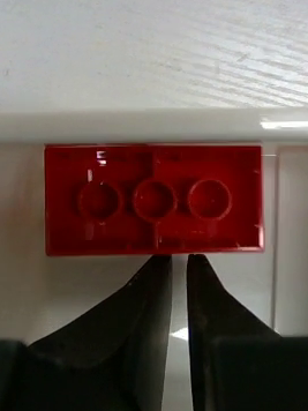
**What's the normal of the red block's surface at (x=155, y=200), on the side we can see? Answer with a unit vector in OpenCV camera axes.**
[-0.06, 0.03, -1.00]

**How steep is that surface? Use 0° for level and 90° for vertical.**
8°

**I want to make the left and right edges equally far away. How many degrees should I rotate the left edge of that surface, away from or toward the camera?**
Turn it toward the camera by 3°

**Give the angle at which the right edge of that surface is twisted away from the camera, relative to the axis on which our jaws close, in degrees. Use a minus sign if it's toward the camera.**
3

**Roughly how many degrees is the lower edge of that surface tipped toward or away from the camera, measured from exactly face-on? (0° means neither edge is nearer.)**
Away by 1°

